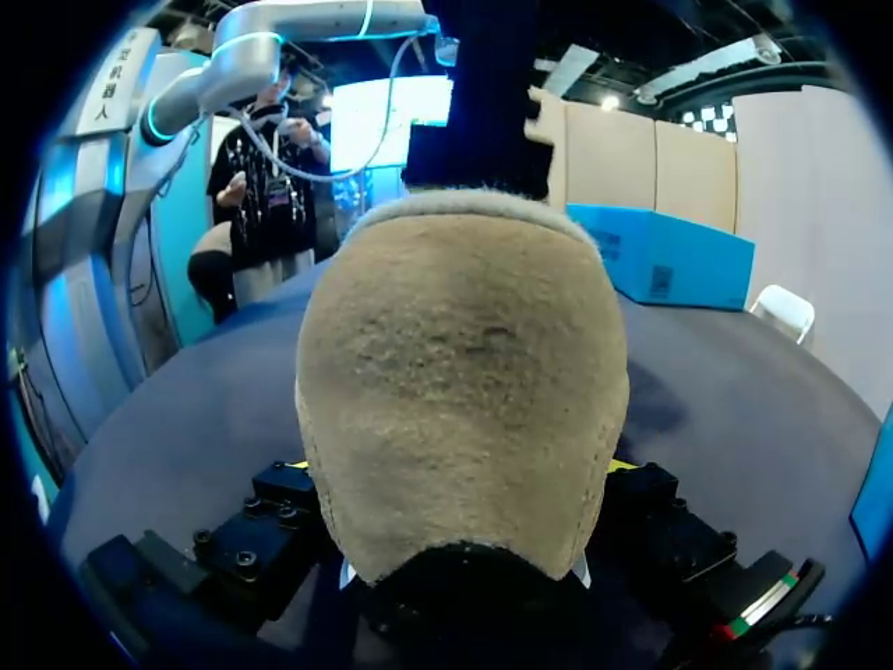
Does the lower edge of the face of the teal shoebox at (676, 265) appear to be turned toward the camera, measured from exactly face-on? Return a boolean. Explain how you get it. Normal (right, down, forward): (-0.05, 0.45, -0.89)
Result: False
